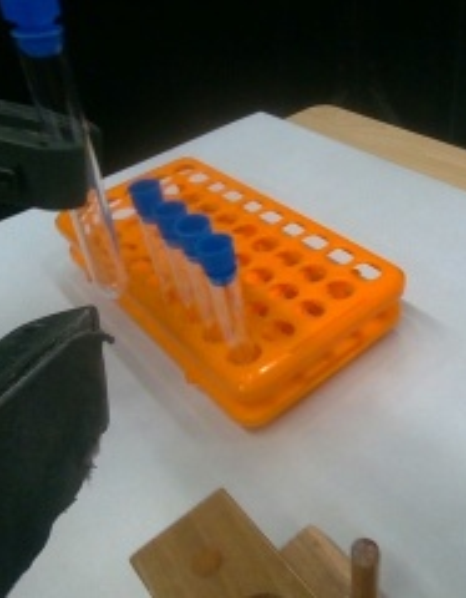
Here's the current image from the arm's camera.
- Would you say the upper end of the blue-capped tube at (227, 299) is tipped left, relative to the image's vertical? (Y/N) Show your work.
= Ends: upper (212, 235); lower (243, 363)
Result: Y
